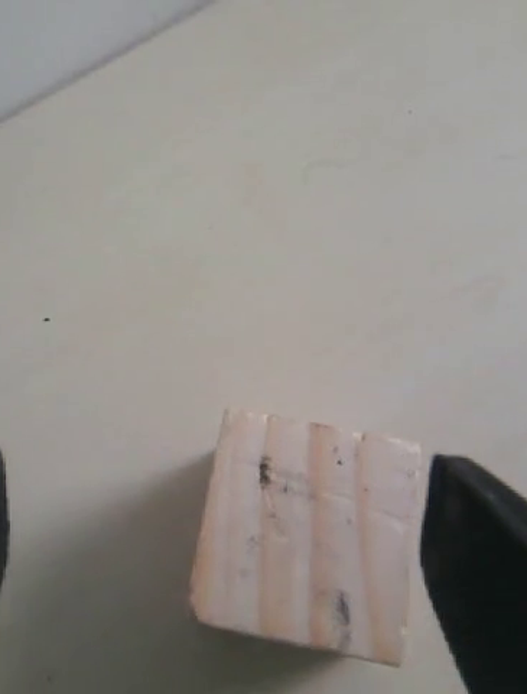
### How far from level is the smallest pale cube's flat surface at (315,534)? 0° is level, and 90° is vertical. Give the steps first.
Normal (right, down, forward): (0.06, -0.32, -0.94)
Up: (0.04, -0.31, -0.95)
Result: 1 deg.

